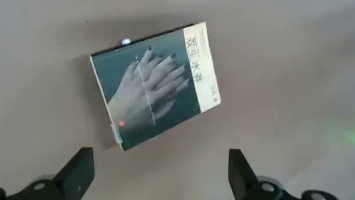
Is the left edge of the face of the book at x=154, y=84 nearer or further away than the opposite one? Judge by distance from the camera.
nearer
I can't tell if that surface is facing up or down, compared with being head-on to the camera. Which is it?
down
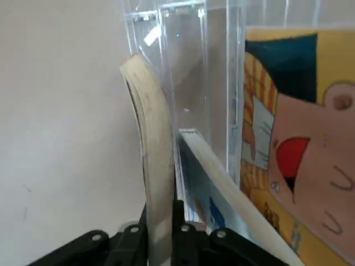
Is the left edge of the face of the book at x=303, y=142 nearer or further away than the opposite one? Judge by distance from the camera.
further away
